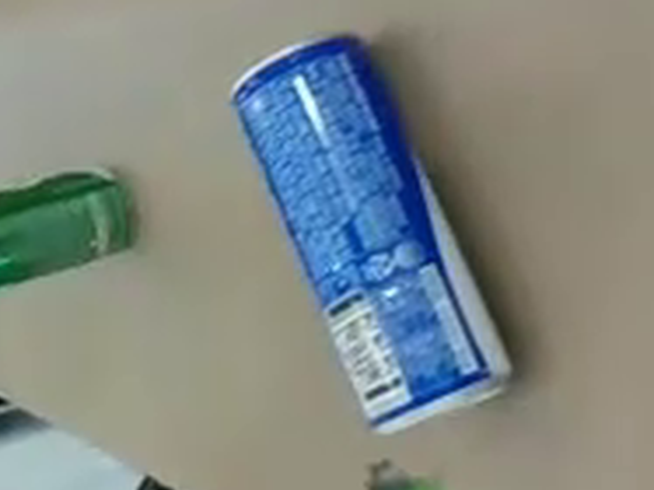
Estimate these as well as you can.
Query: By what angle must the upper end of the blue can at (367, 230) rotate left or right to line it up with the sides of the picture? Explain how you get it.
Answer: Ends: upper (291, 47); lower (439, 415)
Result: Turn it 22° right.
